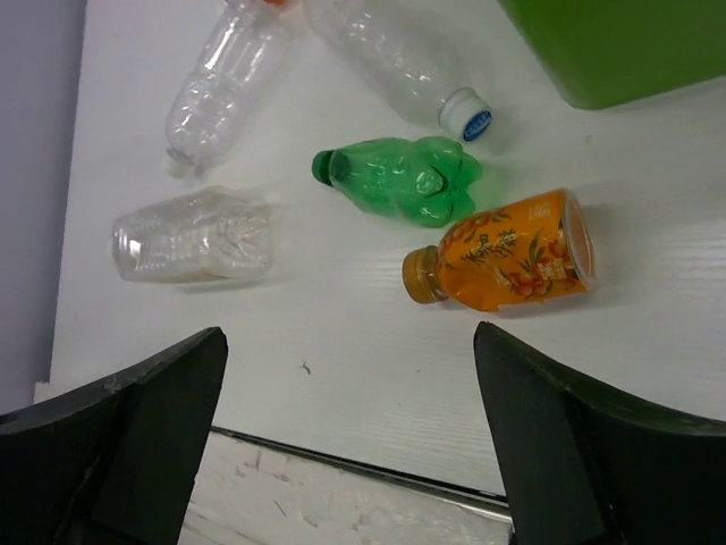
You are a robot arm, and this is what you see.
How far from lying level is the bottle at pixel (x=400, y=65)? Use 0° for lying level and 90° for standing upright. 4°
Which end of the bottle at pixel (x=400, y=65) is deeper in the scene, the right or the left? left
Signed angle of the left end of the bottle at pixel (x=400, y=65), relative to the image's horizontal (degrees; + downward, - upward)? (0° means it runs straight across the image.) -34
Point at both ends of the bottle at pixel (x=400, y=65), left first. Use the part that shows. (x=304, y=0) and (x=489, y=125)
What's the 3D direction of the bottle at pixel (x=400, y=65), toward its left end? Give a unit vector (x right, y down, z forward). x=-0.62, y=-0.65, z=0.44
